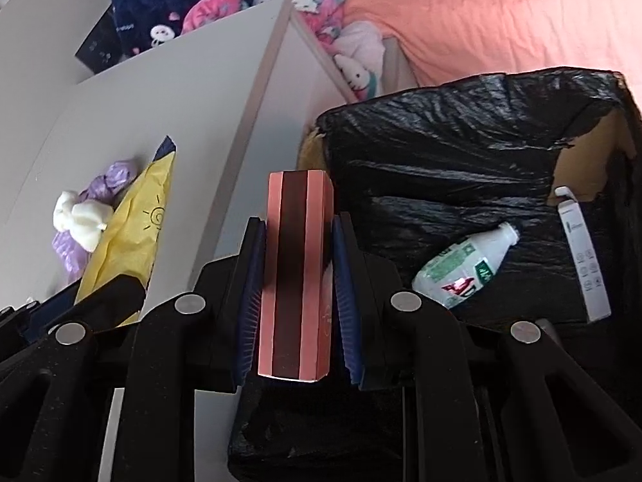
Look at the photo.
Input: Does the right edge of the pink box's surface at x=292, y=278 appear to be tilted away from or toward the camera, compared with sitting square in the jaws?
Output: Toward
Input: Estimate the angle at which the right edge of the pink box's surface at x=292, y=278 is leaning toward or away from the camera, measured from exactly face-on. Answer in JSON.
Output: {"direction": "toward", "degrees": 13}
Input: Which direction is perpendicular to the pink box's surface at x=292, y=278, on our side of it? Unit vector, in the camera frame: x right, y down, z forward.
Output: [-0.16, -0.18, -0.97]
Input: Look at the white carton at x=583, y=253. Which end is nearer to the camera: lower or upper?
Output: Lower
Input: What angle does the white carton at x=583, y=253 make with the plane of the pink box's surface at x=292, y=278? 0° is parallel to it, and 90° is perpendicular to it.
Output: 13°
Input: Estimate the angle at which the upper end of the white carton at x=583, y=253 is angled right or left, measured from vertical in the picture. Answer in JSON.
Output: {"direction": "left", "degrees": 17}
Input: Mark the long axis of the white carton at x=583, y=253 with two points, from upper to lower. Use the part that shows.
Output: x=560, y=187 and x=601, y=320
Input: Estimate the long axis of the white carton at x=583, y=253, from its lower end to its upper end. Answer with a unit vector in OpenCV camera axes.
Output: [-0.04, -0.91, 0.42]
